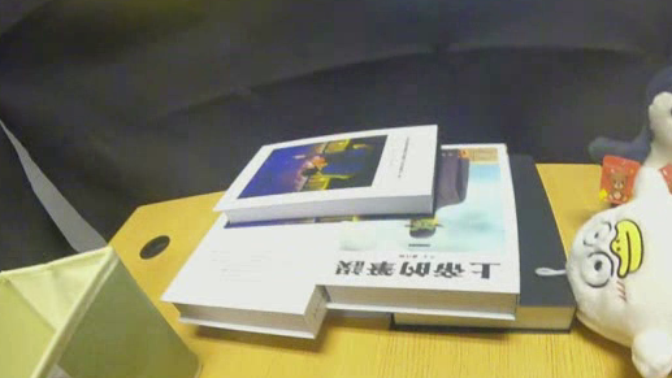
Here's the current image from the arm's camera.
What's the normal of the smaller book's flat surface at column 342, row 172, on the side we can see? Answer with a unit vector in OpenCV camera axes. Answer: [-0.28, -0.82, -0.50]
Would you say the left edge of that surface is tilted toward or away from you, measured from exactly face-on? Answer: Away.
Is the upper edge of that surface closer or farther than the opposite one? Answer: Farther.
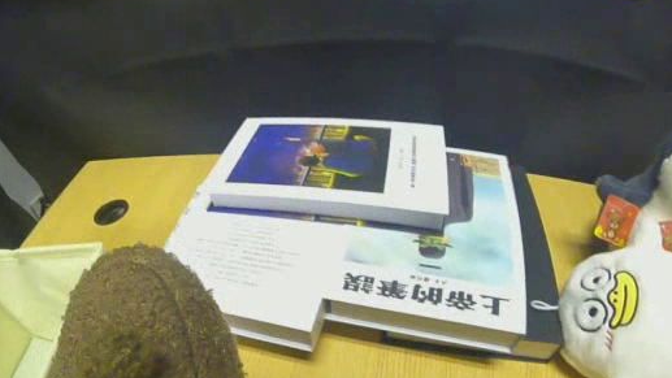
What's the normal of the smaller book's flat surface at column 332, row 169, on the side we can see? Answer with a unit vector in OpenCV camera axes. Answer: [-0.07, -0.77, -0.63]
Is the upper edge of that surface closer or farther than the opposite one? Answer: Farther.
